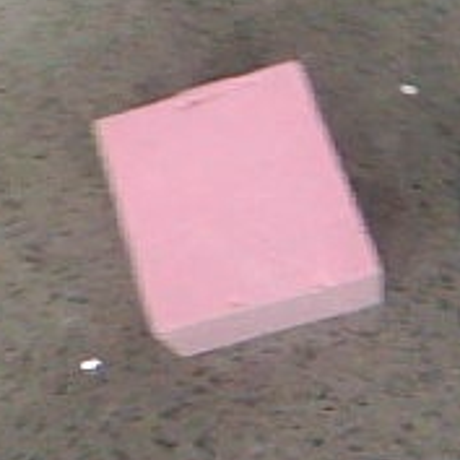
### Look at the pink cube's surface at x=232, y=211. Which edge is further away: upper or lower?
upper

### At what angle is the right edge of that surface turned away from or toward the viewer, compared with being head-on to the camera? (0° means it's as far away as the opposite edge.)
toward by 6 degrees

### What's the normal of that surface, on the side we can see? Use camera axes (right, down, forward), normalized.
[-0.11, -0.16, -0.98]

